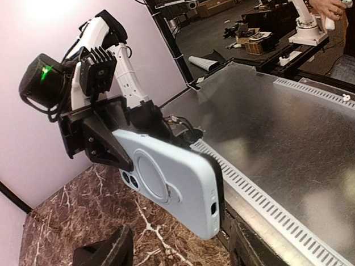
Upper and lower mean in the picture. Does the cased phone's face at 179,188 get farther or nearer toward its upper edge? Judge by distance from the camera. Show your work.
Normal (right, down, forward): (-0.76, 0.32, -0.56)
Result: Nearer.
